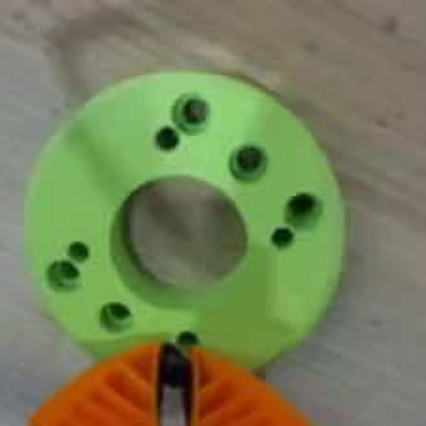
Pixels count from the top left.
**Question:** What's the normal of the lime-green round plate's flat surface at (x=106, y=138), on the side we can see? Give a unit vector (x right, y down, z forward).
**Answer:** x=-0.05, y=0.23, z=-0.97

